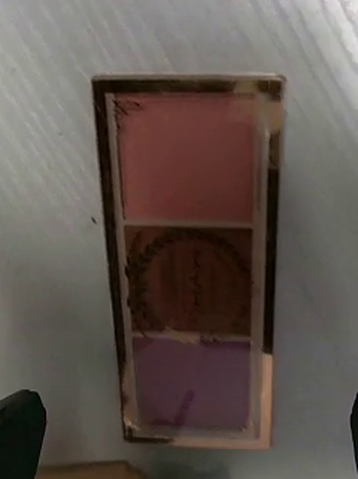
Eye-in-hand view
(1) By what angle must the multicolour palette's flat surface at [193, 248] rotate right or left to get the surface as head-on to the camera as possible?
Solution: turn it right by 9°
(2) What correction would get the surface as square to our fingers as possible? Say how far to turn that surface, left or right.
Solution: turn it right by 6°
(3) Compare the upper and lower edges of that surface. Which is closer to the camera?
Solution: the upper edge
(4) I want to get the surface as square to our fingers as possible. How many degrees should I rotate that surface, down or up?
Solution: turn it down by 26°
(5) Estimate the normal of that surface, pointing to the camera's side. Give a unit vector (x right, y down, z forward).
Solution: (-0.16, 0.27, -0.95)
